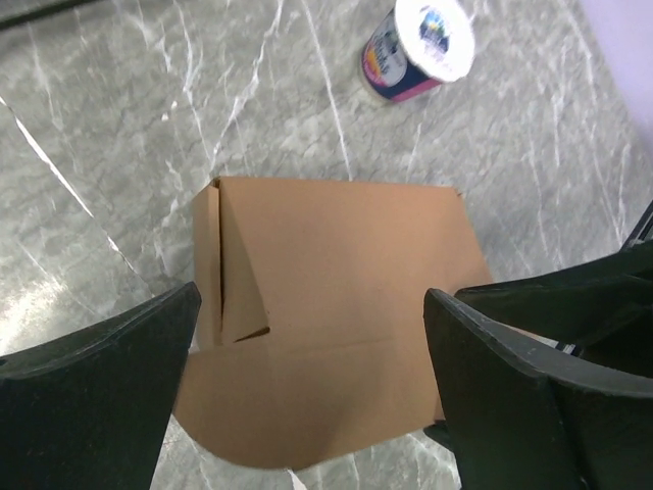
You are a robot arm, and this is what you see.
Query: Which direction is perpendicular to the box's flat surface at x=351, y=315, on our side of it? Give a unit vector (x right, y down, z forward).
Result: (0.47, -0.52, -0.71)
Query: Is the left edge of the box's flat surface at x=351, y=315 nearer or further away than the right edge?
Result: nearer
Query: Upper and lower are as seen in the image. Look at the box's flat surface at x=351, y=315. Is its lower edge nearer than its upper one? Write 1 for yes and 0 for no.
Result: 1
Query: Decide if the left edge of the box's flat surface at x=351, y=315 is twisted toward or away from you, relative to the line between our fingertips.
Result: toward
